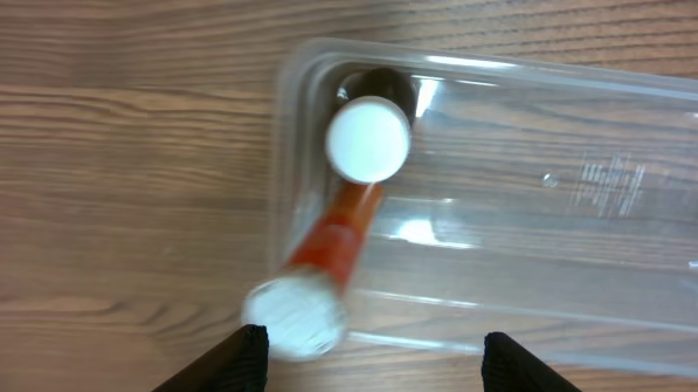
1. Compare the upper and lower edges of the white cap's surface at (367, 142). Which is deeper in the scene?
The lower edge.
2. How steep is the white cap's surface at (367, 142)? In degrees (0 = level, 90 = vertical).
5°.
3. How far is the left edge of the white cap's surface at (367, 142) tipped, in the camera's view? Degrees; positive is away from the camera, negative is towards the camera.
7
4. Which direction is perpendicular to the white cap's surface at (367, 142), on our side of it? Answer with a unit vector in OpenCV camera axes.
(-0.16, 0.34, -0.93)
